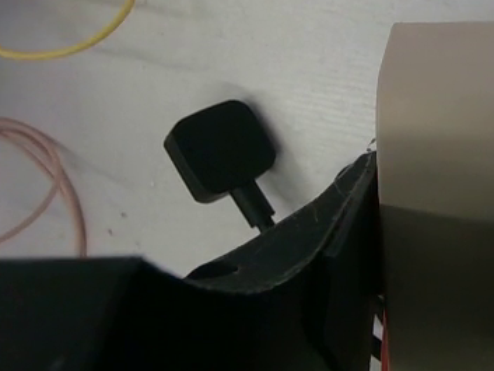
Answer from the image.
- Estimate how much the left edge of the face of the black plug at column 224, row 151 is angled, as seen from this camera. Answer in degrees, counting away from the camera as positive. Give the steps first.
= Normal (right, down, forward): [0.16, -0.13, -0.98]
Result: -7
